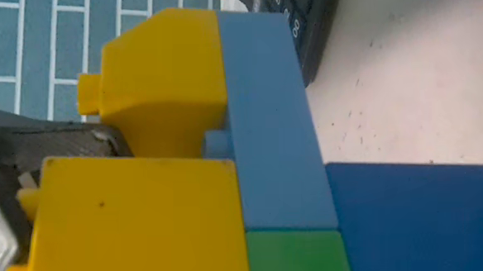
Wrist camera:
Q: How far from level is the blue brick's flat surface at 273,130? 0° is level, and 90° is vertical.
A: 86°
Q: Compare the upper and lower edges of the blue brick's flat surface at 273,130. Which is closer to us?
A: the lower edge
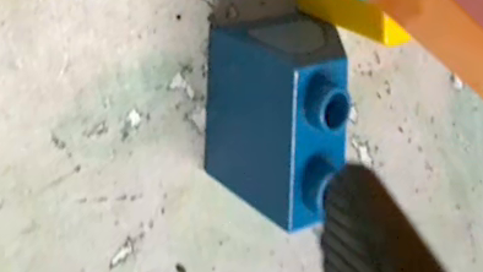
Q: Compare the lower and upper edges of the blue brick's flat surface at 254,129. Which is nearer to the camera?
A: the upper edge
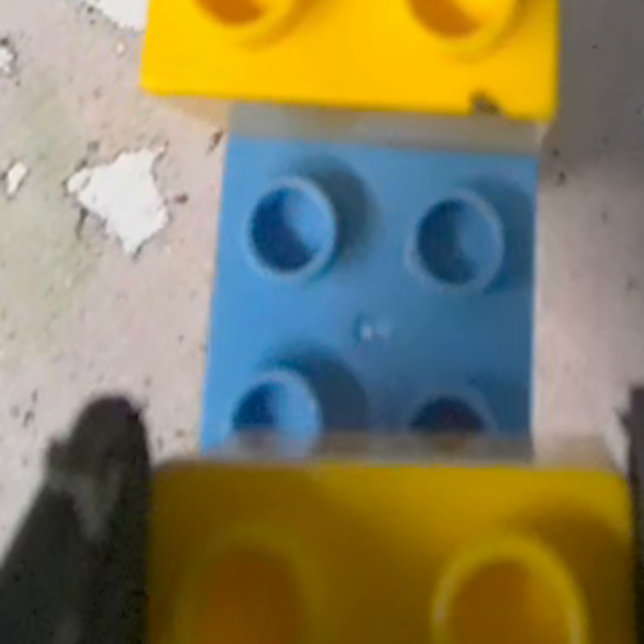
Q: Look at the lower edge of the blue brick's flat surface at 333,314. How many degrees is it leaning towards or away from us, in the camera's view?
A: towards us by 6°
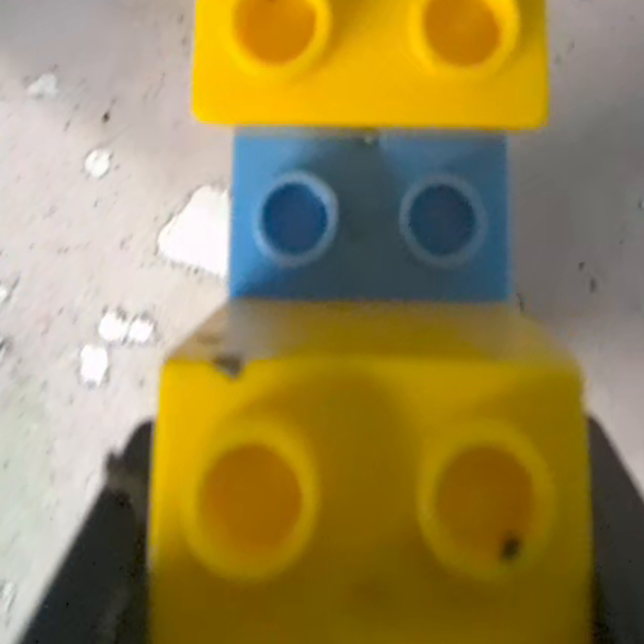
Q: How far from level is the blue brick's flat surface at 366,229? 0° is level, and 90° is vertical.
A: 20°
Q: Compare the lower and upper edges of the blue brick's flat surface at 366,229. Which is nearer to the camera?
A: the upper edge
